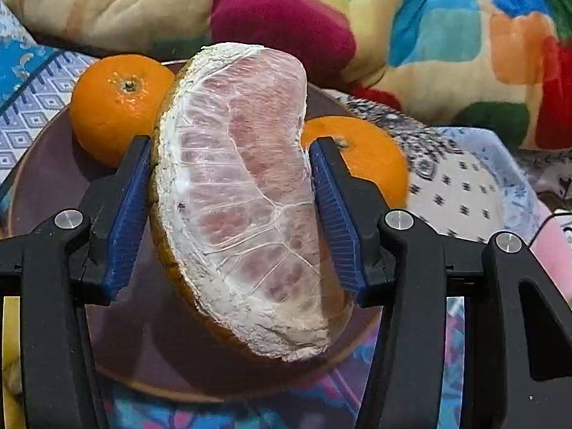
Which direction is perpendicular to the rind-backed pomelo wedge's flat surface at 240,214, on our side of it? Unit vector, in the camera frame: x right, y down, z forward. [0.31, -0.35, -0.88]
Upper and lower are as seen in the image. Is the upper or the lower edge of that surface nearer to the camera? lower
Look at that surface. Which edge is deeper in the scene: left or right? right
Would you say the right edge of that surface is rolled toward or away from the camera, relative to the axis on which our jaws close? away
